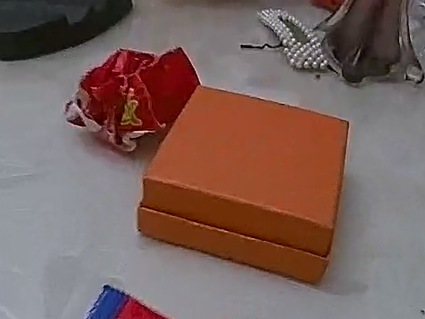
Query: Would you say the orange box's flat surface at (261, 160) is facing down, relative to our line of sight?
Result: No
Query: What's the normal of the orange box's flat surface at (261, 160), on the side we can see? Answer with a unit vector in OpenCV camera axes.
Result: (0.08, -0.76, -0.64)
